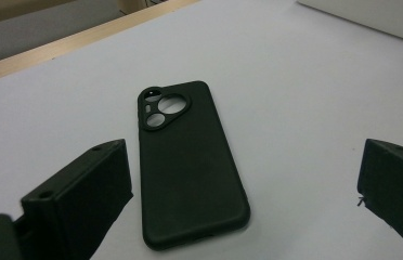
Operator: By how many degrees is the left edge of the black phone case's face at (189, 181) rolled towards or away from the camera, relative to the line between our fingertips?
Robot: 0°
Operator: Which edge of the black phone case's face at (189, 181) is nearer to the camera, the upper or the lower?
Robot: the lower edge
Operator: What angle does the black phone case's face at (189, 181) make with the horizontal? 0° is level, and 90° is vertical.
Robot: 1°
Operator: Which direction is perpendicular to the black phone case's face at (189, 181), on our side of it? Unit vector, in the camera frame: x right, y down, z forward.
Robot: (-0.08, -0.64, -0.76)
